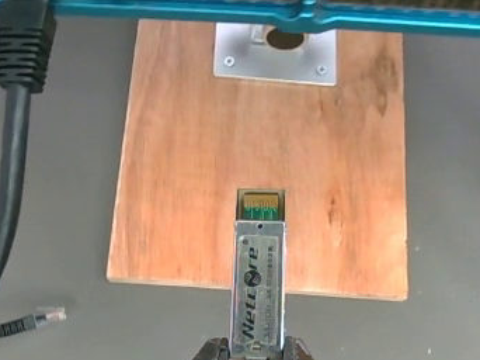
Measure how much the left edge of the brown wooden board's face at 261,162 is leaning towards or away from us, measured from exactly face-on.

towards by 6 degrees

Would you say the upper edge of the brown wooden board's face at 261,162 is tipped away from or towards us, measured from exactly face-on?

away

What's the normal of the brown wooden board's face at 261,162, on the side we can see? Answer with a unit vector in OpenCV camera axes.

x=0.06, y=-0.39, z=-0.92

